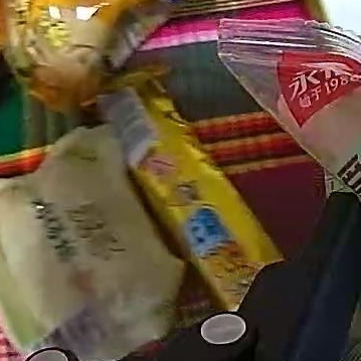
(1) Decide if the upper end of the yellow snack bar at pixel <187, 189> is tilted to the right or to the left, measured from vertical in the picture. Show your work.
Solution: Ends: upper <122, 80>; lower <258, 292>
Result: left
